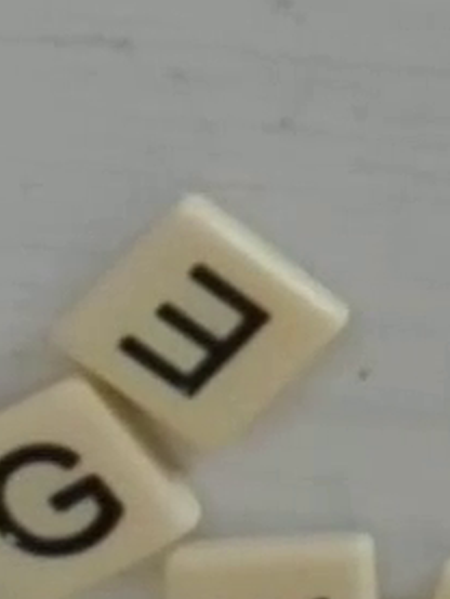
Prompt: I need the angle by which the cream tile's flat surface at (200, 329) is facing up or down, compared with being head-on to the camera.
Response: down by 21°

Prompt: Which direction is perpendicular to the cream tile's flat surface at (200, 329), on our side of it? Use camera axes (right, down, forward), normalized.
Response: (-0.28, 0.33, -0.90)

